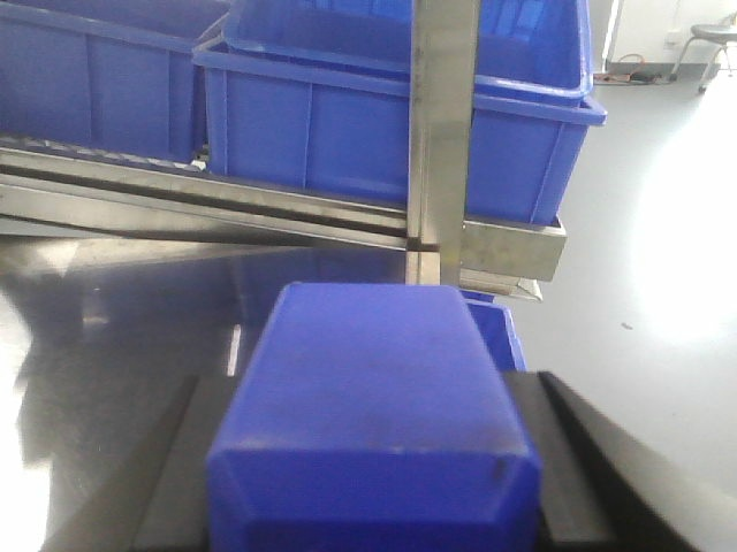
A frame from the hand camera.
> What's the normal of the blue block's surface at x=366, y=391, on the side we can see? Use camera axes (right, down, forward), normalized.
(-0.02, -0.93, -0.37)
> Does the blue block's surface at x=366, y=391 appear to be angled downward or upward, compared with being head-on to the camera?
Up.
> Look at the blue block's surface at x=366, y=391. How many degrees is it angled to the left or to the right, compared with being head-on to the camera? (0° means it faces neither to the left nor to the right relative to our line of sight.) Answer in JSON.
{"direction": "left", "degrees": 2}
